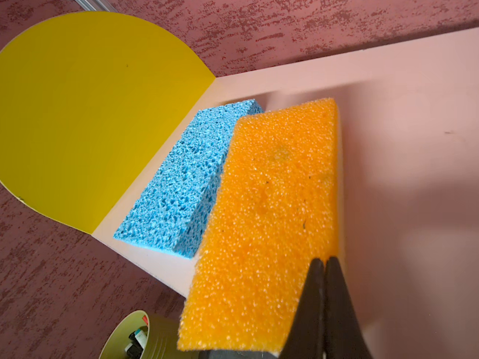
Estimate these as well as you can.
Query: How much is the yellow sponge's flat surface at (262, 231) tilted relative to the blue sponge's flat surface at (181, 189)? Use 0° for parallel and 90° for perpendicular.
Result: 10 deg
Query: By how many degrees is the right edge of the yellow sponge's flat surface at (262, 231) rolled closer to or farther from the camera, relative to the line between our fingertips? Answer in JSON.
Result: {"direction": "closer", "degrees": 15}
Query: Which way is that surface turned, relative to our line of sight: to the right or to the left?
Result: Left
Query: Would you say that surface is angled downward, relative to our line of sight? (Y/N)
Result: N
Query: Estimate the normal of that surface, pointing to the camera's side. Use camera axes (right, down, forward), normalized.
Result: (-0.47, -0.55, -0.69)
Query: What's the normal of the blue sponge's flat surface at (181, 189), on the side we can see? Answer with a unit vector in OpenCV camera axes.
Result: (-0.62, -0.52, -0.59)
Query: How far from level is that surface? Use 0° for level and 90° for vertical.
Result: 0 deg
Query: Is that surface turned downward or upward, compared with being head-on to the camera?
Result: Up
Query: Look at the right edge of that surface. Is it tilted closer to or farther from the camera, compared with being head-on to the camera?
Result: Closer
